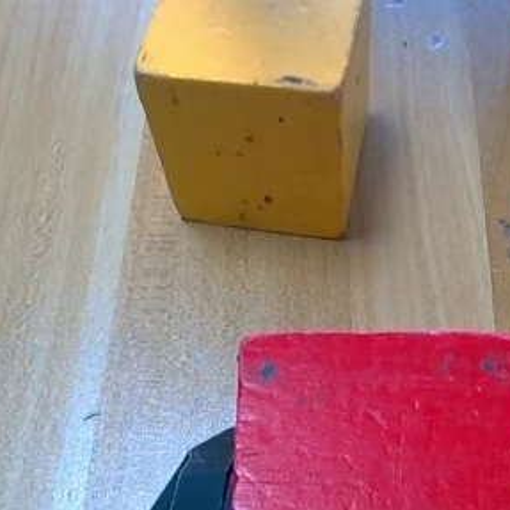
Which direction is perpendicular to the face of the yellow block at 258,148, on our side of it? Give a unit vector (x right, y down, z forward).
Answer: [-0.21, 0.79, -0.57]
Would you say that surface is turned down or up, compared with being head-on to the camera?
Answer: Down.
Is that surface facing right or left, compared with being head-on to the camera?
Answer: Left.
